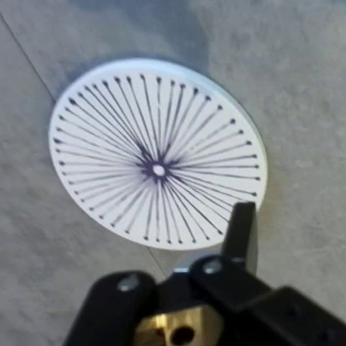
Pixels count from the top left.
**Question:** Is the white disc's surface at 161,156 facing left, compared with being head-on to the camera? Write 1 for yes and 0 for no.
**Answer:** 1

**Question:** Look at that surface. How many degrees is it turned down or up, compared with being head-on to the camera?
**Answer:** 33° down

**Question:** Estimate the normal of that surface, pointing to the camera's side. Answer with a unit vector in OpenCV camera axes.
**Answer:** (-0.32, 0.53, -0.78)

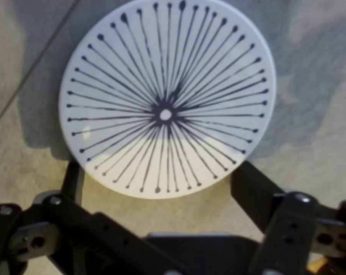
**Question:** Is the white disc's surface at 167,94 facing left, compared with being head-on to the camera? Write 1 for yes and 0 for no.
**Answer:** 0

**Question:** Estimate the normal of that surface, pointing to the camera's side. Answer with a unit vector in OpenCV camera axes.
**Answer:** (0.21, 0.37, -0.91)

